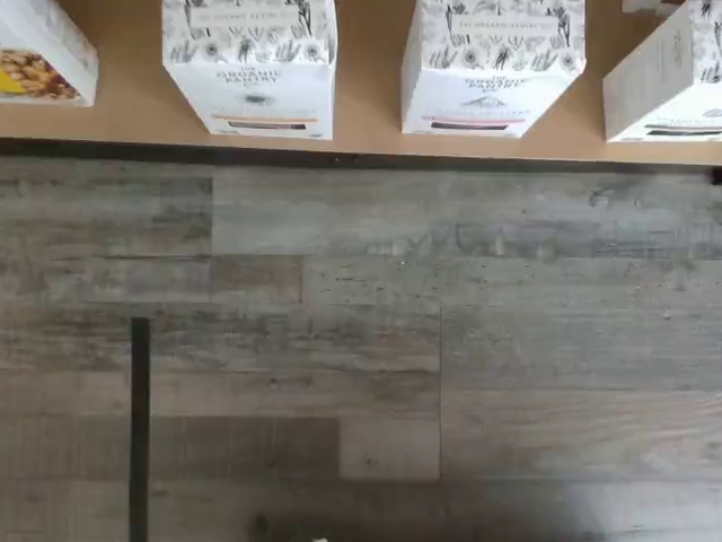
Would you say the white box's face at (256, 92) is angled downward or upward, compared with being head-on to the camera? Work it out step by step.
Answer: Normal (right, down, forward): (0.01, 0.99, -0.11)
Result: Downward
